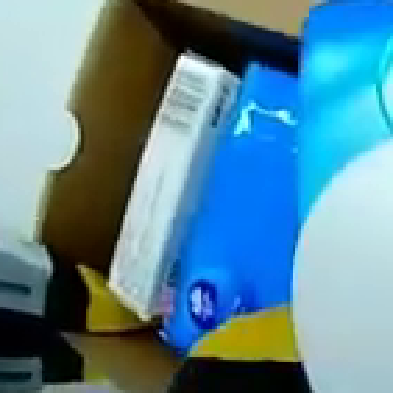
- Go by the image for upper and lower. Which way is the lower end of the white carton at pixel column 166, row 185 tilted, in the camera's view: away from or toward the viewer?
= Away
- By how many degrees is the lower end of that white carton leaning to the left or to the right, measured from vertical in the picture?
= Left by 19 degrees
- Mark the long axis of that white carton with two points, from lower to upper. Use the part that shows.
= column 129, row 311 and column 213, row 63
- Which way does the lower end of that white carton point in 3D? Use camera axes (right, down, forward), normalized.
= [-0.36, 0.92, 0.15]
